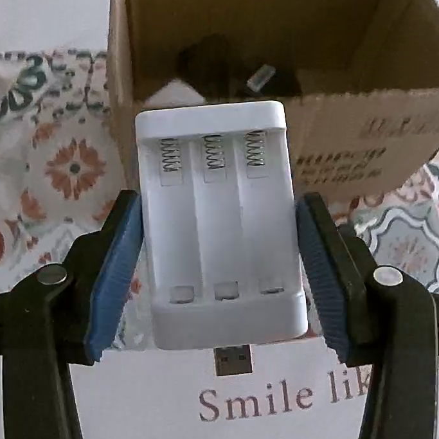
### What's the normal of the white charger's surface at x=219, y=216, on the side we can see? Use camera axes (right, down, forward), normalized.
(0.07, -0.14, -0.99)

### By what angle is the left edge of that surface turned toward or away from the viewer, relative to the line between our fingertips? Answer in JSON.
{"direction": "toward", "degrees": 3}

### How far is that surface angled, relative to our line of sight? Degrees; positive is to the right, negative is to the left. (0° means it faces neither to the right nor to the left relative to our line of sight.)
4

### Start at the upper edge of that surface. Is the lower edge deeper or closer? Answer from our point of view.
Closer

